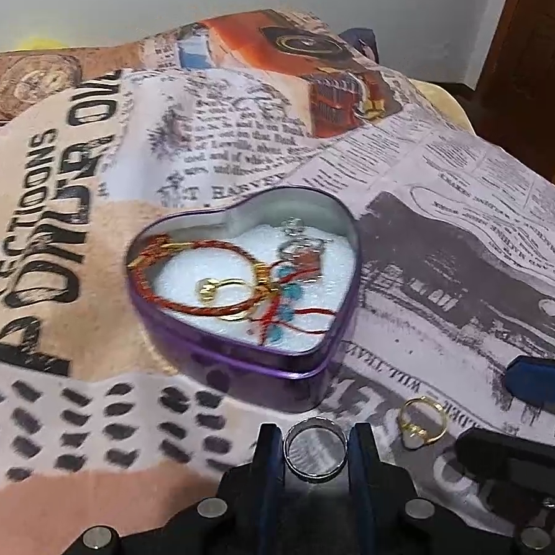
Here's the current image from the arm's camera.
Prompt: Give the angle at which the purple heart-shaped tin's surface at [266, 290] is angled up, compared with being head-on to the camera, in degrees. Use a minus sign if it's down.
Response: 49

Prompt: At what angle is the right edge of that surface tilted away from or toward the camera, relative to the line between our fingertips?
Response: 4 degrees toward.

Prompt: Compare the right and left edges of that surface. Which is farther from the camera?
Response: Left.

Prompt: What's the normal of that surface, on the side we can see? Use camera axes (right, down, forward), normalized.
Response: x=-0.12, y=-0.77, z=-0.62

